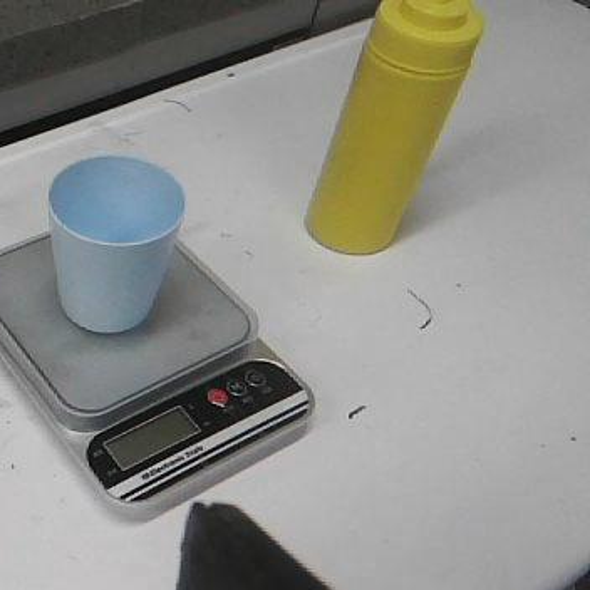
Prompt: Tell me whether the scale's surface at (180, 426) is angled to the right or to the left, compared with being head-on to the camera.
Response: To the right.

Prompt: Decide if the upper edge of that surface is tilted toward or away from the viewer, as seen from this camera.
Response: Away from the viewer.

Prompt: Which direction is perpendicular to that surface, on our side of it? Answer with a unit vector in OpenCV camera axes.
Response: [0.31, -0.64, -0.71]

